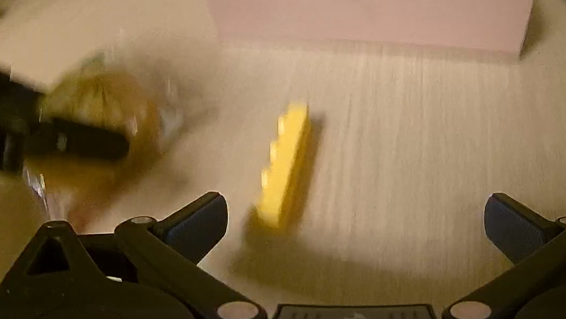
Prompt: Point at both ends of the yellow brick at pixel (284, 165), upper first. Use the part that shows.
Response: (298, 103) and (271, 227)

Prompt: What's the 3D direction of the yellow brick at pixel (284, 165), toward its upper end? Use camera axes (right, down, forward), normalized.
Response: (0.20, -0.83, 0.52)

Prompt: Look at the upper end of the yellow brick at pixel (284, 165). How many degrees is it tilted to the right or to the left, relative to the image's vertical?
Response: to the right by 13 degrees

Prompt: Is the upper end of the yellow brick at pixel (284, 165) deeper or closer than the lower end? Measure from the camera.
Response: deeper

